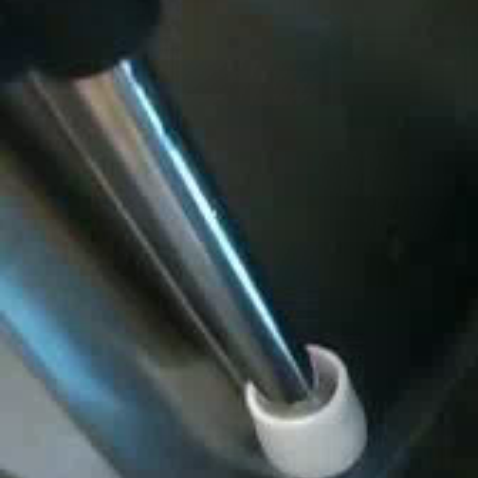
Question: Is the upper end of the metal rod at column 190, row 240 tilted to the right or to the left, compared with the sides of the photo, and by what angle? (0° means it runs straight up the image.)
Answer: left by 31°

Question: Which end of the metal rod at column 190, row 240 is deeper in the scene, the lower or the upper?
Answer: lower

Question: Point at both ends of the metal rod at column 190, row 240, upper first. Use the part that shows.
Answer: column 83, row 60 and column 291, row 408

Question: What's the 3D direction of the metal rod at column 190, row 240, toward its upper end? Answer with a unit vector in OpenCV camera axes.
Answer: x=-0.25, y=-0.50, z=-0.83

